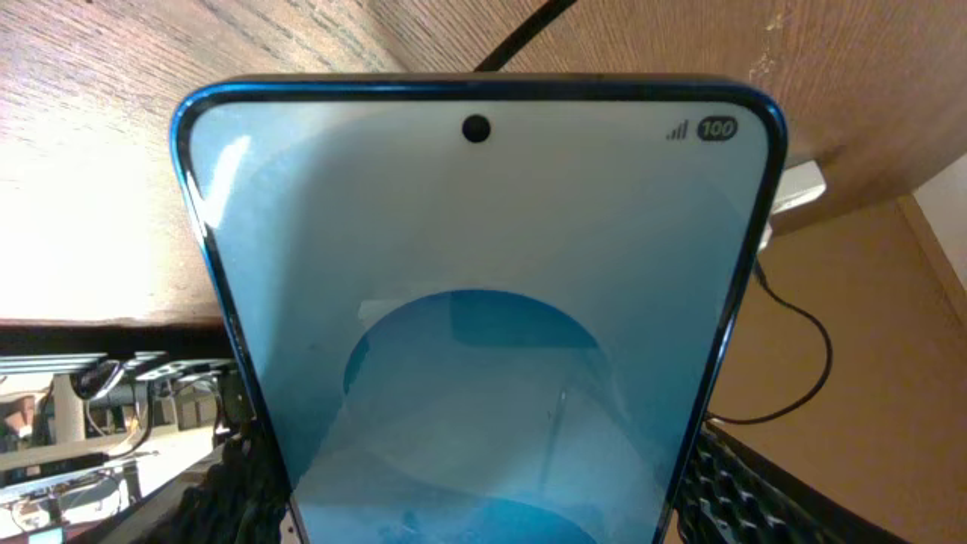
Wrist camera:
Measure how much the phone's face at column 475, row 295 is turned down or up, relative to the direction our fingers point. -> down by 2 deg
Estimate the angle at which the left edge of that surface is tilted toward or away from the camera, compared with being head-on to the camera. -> away by 1 deg
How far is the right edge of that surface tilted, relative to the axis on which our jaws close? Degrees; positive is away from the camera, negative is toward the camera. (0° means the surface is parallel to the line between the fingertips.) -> 0
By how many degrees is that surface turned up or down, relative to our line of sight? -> down by 31 deg
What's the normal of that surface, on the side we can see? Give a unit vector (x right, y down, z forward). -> x=0.00, y=0.47, z=-0.88
